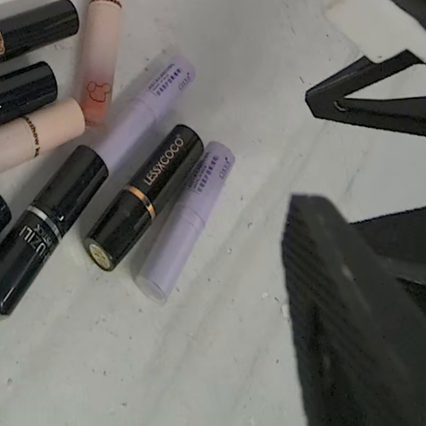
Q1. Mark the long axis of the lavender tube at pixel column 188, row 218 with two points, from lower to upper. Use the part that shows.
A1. column 149, row 296 and column 224, row 145

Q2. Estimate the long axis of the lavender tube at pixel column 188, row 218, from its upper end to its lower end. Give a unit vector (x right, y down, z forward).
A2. (-0.44, 0.77, -0.46)

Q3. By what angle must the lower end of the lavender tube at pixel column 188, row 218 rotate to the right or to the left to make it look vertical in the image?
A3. Turn it to the right by 26 deg

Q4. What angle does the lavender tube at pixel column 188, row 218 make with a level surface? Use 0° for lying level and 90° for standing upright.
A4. 0 deg

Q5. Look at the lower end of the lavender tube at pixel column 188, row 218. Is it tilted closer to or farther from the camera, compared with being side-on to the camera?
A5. Closer to the camera

